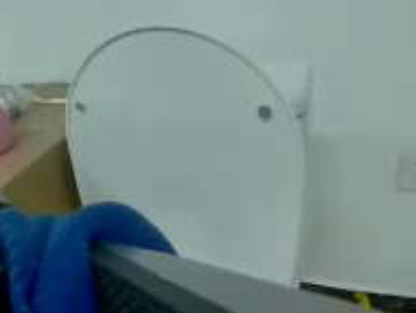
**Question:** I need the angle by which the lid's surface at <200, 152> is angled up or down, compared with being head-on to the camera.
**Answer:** down by 30°

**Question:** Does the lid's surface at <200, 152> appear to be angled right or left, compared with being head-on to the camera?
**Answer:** left

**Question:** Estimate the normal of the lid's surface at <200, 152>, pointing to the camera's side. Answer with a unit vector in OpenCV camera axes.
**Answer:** [-0.36, 0.47, -0.80]

